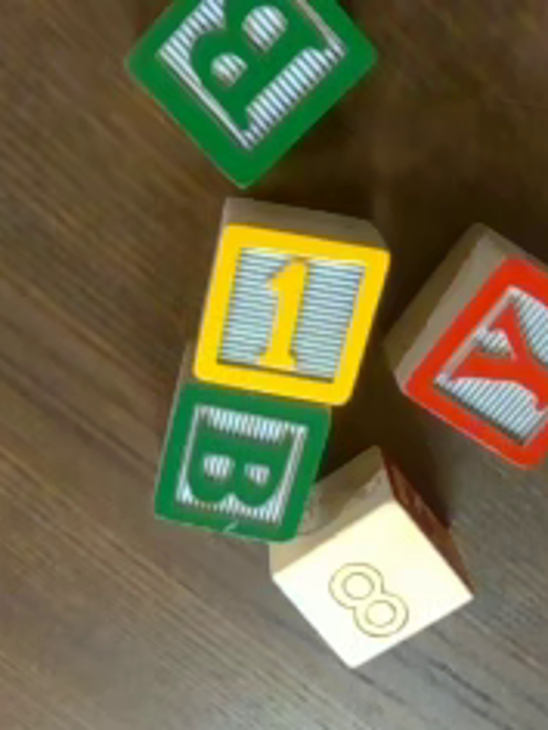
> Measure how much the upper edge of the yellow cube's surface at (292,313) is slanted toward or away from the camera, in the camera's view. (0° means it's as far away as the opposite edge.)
Toward by 14 degrees.
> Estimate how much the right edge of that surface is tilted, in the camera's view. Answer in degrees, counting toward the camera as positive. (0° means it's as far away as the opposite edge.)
-3
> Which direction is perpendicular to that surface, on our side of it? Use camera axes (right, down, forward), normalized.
x=0.03, y=0.29, z=-0.96
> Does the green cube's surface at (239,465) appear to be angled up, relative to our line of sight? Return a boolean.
False
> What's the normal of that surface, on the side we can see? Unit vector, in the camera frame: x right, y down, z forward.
x=0.02, y=0.28, z=-0.96
